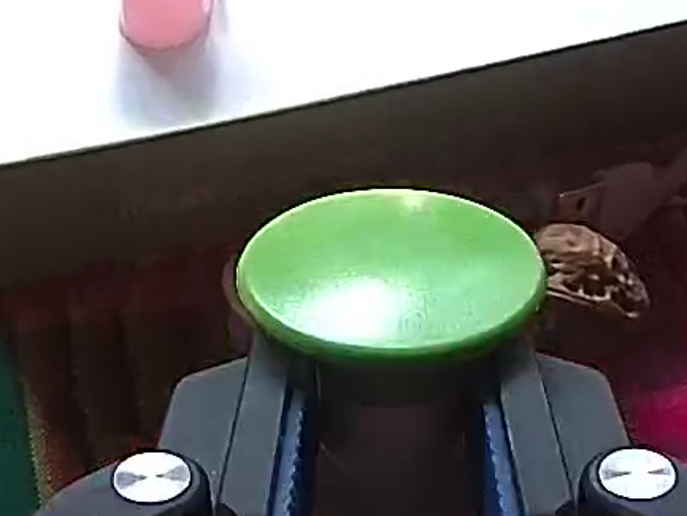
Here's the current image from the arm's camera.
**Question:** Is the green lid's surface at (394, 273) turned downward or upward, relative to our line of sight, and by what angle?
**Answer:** Upward by 53°.

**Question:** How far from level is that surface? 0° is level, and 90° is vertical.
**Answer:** 24°.

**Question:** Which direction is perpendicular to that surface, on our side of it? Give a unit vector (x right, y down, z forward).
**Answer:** x=-0.02, y=-0.80, z=-0.59

